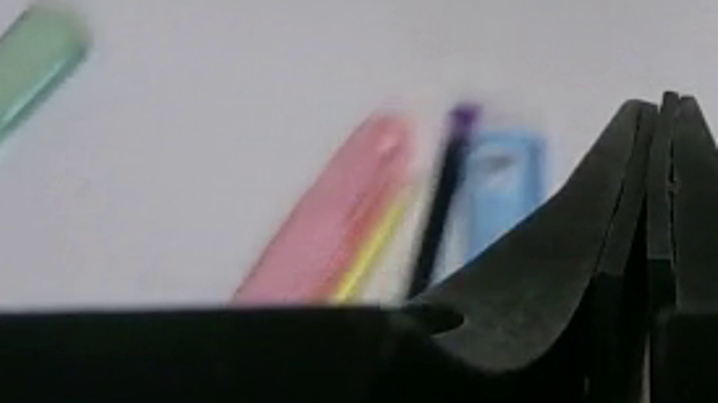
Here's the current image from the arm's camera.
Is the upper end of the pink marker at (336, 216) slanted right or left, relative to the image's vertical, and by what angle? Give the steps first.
Ends: upper (403, 120); lower (263, 320)
Result: right by 35 degrees

